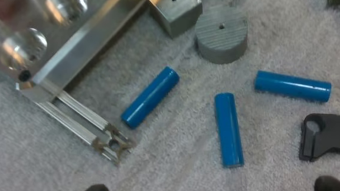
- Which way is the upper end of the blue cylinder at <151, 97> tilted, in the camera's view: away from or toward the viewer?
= away
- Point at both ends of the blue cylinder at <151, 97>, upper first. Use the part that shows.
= <175, 71> and <126, 124>
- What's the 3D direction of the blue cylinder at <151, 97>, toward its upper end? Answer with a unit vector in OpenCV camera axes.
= [0.66, -0.72, 0.21]
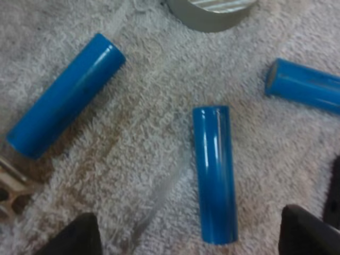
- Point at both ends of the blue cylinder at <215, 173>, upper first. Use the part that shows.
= <208, 106> and <221, 244>
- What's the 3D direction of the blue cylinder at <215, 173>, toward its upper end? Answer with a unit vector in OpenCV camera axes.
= [-0.09, -1.00, 0.00]
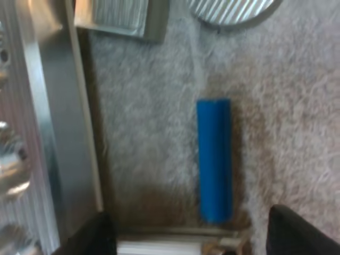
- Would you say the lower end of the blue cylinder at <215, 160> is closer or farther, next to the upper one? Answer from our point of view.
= farther
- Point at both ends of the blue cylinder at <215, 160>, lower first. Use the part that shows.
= <217, 223> and <212, 99>
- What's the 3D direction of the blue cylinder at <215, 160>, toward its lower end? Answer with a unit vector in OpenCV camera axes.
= [0.06, 0.99, 0.15]
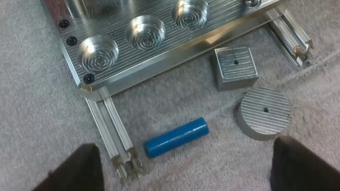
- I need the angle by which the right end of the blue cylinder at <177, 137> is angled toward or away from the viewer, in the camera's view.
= 7 deg away
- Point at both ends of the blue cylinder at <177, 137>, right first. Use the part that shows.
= <206, 124> and <146, 151>
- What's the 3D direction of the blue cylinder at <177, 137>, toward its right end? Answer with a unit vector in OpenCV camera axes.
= [0.91, -0.38, 0.14]
